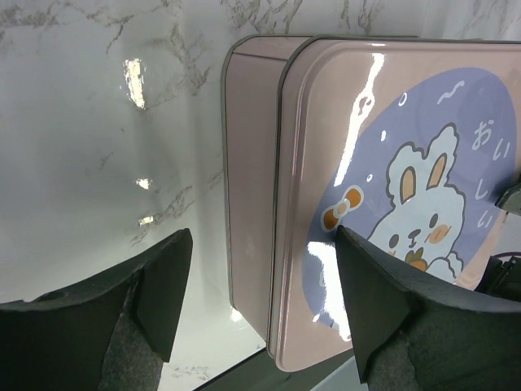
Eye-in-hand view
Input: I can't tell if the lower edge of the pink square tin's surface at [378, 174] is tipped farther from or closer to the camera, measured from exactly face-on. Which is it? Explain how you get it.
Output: Normal (right, down, forward): [0.45, 0.43, -0.78]
Result: farther
